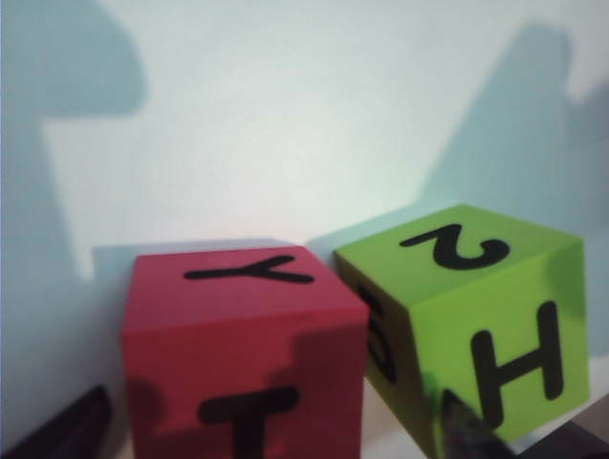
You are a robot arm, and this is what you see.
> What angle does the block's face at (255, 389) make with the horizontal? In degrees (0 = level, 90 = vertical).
1°
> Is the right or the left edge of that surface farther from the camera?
right
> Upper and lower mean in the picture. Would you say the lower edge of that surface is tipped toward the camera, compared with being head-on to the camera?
no
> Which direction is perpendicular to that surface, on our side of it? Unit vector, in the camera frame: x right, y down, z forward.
(0.27, 0.21, -0.94)
